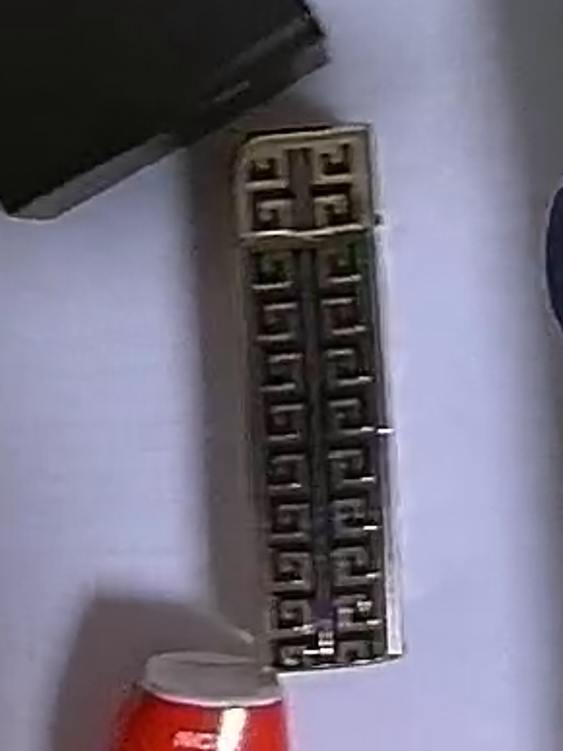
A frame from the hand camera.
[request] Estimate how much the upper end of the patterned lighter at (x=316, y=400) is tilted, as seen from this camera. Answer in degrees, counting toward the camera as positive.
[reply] 7
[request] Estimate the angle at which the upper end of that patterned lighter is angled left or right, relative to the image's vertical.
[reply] Left by 5 deg
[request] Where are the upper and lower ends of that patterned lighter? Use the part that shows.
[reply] (x=291, y=129) and (x=333, y=668)
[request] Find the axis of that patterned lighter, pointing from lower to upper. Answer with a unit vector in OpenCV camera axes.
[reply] [-0.09, -0.99, -0.08]
